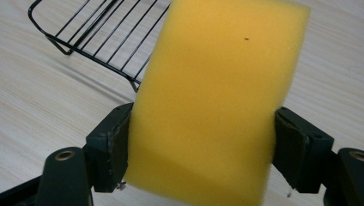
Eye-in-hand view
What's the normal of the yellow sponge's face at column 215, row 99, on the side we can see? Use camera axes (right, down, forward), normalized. x=-0.02, y=-0.09, z=-1.00
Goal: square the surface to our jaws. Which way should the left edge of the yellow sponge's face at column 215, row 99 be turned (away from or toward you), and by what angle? Turn it toward me by 1 deg
